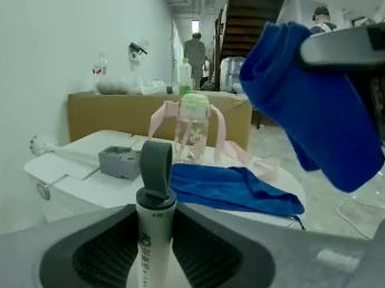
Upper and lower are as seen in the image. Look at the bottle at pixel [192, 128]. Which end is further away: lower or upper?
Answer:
Lower
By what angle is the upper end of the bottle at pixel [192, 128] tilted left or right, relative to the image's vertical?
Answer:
Right by 9 degrees
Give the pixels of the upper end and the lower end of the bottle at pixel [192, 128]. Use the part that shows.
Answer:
[197, 93] and [186, 164]
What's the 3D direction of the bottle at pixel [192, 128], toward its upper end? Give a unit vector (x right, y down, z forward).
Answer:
[0.15, -0.94, -0.31]
